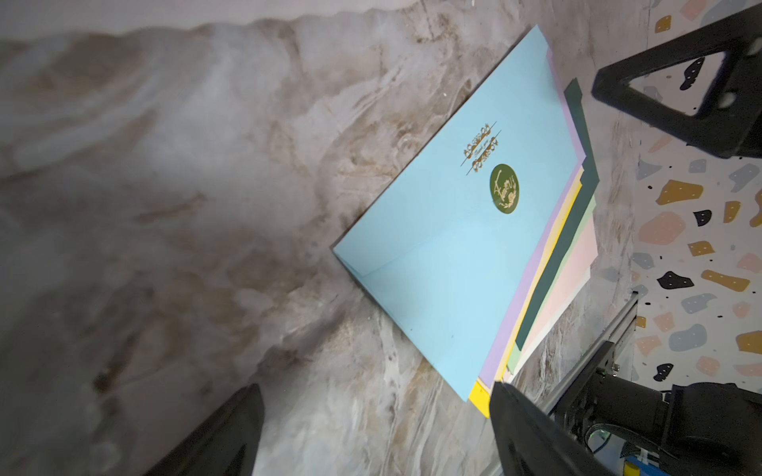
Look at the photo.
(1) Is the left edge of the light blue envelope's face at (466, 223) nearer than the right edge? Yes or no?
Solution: Yes.
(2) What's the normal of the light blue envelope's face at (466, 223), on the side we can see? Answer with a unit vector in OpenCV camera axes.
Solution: (0.60, 0.03, -0.80)
